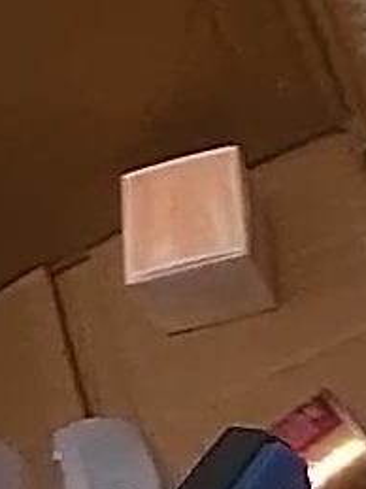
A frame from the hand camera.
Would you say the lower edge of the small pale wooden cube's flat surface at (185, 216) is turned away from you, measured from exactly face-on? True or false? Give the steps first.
Normal (right, down, forward): x=-0.33, y=-0.51, z=-0.80
Result: false
